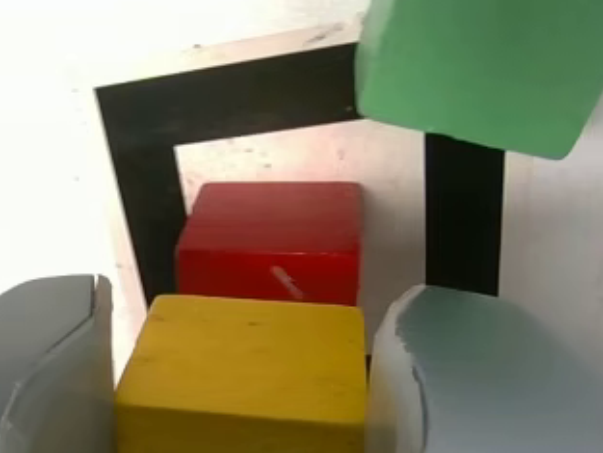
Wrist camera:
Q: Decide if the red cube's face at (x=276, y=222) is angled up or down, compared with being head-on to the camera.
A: up
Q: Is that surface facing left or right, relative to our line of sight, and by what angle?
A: right by 2°
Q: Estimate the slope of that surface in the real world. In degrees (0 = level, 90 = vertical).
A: 90°
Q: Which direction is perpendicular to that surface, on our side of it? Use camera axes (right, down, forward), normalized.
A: x=0.03, y=-0.90, z=-0.43
